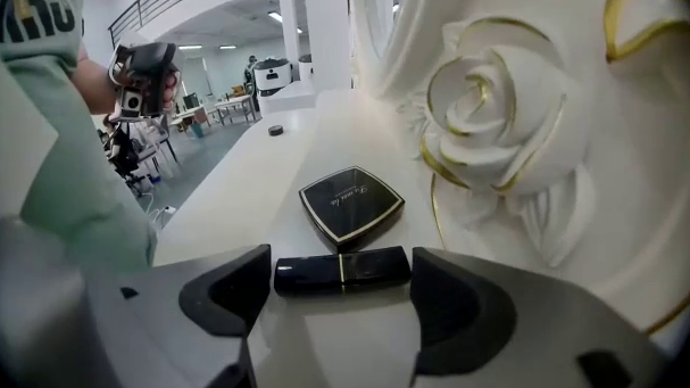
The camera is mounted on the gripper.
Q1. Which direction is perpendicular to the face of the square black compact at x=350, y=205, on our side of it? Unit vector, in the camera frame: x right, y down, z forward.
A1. [-0.03, -0.70, -0.72]

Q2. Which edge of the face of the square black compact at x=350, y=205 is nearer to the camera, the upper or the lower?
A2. lower

